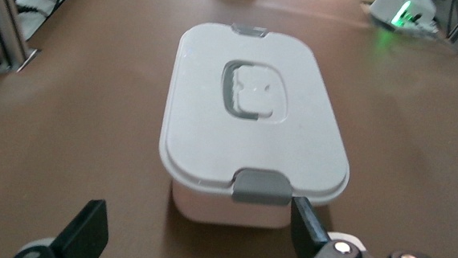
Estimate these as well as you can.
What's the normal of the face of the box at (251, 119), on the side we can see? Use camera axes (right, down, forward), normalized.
[0.18, -0.61, -0.77]
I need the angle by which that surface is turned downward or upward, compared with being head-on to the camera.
41° up
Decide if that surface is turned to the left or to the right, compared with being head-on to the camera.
right
